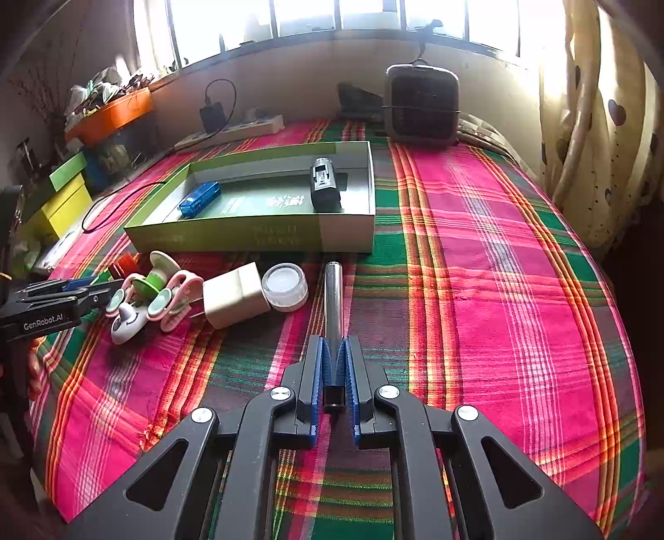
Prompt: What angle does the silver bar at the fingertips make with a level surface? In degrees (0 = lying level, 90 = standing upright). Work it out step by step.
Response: Ends: upper (x=333, y=261); lower (x=334, y=367)
Axis, lower to upper (right, down, forward): x=-0.01, y=-0.85, z=0.53
Up: x=-0.07, y=-0.69, z=-0.72
Result: 11 degrees

